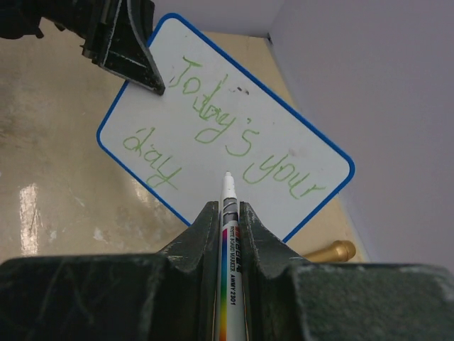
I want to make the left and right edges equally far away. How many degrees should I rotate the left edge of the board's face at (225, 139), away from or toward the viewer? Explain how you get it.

Normal (right, down, forward): x=-0.27, y=0.17, z=-0.95
Result: turn it 16 degrees toward the viewer

